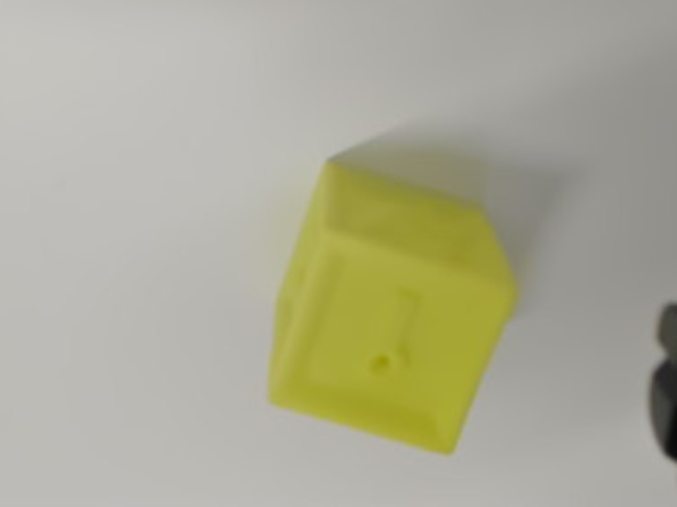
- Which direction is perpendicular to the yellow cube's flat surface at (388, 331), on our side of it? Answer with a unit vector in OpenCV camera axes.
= [0.01, 0.42, -0.91]
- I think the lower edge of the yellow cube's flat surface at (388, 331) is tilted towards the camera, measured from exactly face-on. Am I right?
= Nope
